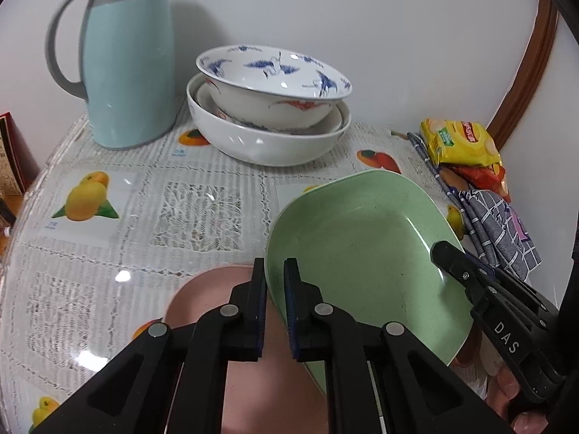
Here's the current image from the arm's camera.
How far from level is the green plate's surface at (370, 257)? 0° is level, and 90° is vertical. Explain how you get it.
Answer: Normal (right, down, forward): (0.19, -0.36, -0.91)
Up: (0.26, -0.57, -0.78)
Result: 15°
